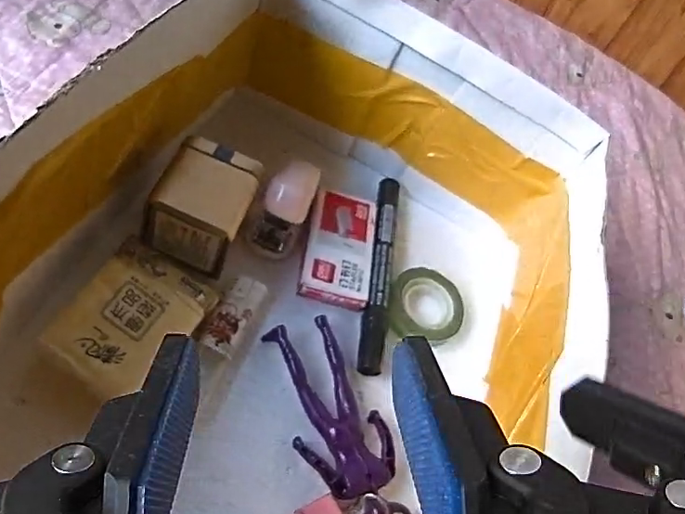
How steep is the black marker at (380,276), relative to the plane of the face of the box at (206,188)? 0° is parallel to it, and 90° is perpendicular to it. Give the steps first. Ends: upper (390,177); lower (367,375)
Axis, lower to upper (right, down, forward): (0.13, -0.83, 0.55)
Other normal: (0.36, -0.49, -0.79)
Result: 1°
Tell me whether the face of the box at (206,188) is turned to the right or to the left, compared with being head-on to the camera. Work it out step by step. Normal (right, down, forward): (0.36, -0.49, -0.79)
Result: to the right
